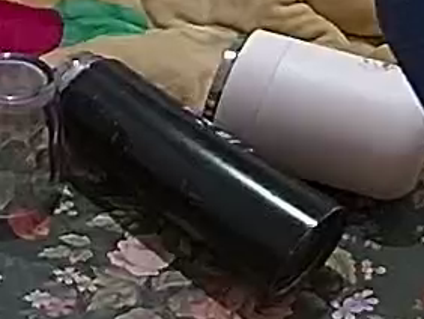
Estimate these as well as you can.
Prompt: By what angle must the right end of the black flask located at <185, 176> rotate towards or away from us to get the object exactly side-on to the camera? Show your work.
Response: Ends: right <320, 271>; left <53, 74>
Axis, left to right (right, down, forward): x=0.71, y=0.54, z=-0.45
Result: turn it 29 deg away from us

